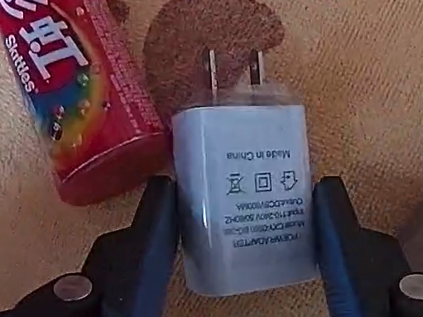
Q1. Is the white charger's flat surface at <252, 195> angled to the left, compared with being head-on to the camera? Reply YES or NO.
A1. NO

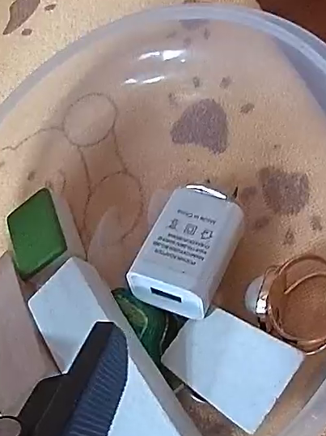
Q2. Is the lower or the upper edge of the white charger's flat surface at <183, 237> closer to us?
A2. the lower edge

